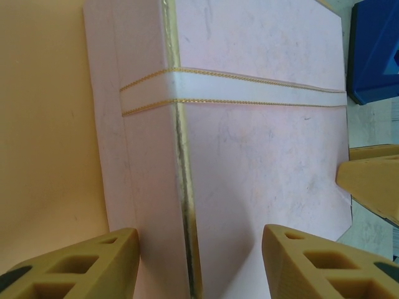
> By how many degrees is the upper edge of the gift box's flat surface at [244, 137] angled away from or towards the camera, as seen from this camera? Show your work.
Normal (right, down, forward): [0.67, 0.00, -0.74]
Result: 3 deg away from the camera
